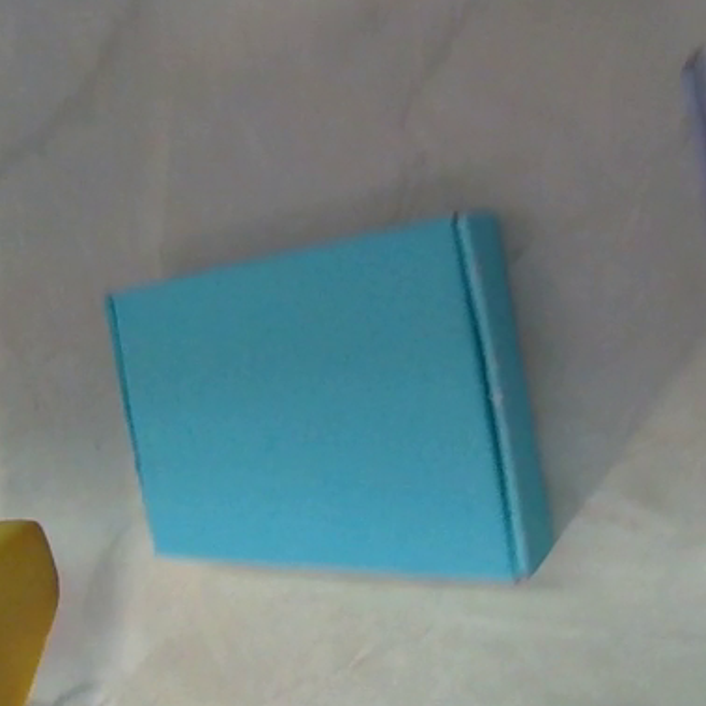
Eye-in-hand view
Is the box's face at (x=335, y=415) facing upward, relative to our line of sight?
No
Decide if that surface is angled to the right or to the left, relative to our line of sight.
Left
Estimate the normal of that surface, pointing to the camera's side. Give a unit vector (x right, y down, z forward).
x=-0.56, y=0.18, z=-0.81
